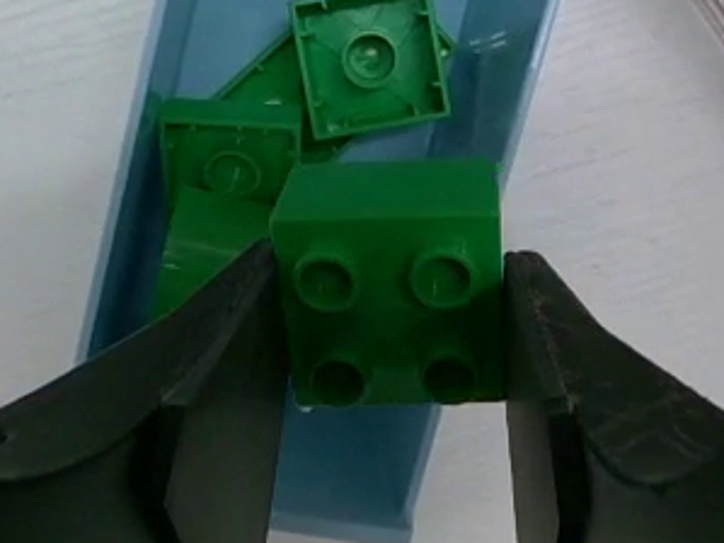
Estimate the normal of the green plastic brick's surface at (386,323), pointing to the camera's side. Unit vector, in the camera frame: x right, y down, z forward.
x=-0.11, y=0.48, z=-0.87
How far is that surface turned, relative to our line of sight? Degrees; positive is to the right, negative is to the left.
-6
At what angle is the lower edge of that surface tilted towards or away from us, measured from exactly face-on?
32° away
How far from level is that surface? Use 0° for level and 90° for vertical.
17°
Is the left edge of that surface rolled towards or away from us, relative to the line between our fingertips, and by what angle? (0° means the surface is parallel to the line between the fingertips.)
2° away
